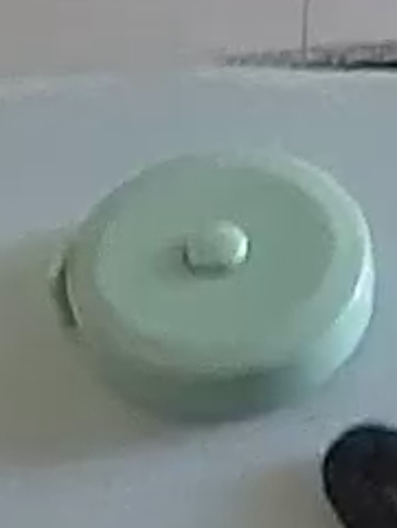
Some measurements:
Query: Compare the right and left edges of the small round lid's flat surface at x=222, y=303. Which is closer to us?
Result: right
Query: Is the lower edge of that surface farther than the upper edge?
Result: no
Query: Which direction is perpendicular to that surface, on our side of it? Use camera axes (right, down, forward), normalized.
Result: x=-0.15, y=-0.59, z=-0.79
